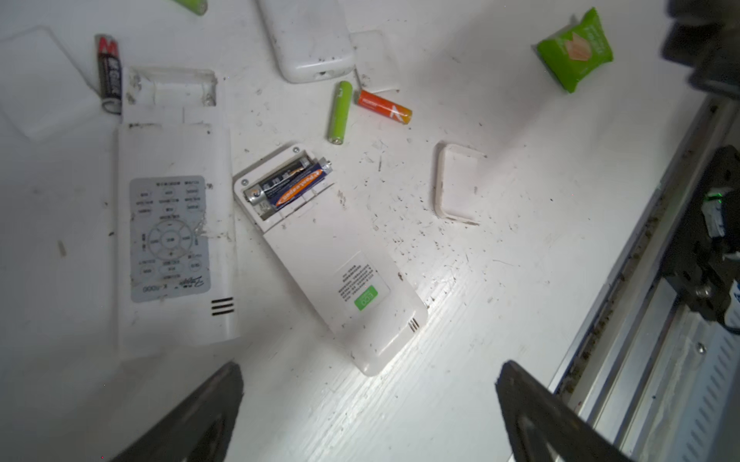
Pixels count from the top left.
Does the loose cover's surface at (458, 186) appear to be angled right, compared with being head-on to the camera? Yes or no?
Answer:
yes
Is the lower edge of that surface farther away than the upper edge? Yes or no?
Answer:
no
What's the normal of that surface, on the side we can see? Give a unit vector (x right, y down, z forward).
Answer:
x=0.31, y=-0.12, z=-0.94
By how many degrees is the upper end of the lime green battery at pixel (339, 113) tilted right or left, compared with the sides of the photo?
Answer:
12° right
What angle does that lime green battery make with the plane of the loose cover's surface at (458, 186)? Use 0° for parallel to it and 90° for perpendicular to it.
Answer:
1°
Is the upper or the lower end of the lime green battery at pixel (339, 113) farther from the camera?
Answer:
upper
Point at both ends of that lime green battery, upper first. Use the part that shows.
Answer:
(347, 81) and (333, 143)
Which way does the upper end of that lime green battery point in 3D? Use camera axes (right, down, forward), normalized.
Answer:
x=0.19, y=-0.97, z=0.17
